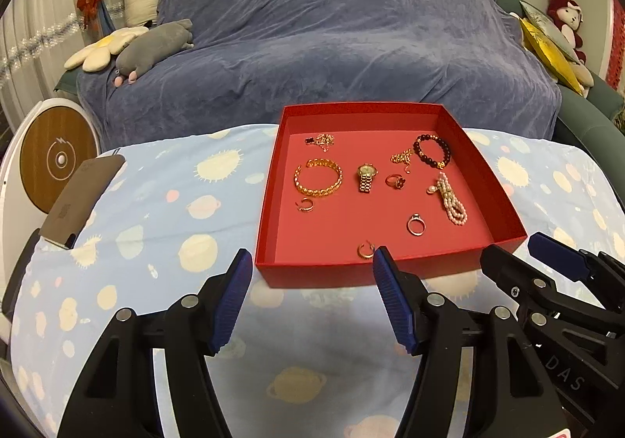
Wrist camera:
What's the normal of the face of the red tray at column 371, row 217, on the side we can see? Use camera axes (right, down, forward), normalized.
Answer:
[-0.08, -0.58, -0.81]
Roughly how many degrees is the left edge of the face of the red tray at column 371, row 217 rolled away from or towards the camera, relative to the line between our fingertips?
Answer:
away by 5 degrees
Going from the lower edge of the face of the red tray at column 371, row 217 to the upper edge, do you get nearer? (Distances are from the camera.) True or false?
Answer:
false
